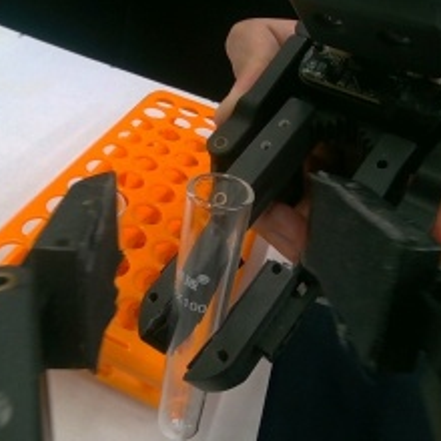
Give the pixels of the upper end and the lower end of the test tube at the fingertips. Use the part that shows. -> (227, 174) and (167, 437)
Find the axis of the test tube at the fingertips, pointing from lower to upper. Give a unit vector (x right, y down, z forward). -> (0.20, -0.85, -0.49)
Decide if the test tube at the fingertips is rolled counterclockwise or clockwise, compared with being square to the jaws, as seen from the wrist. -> CW.
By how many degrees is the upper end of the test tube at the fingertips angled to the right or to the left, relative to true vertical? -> 7 degrees left.
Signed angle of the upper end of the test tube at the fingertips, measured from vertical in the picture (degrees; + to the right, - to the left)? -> 13
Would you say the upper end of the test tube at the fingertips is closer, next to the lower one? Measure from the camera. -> Yes.
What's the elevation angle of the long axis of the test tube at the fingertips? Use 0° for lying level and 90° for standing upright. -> 78 degrees.
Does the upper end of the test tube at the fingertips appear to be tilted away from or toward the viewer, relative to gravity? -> Away.
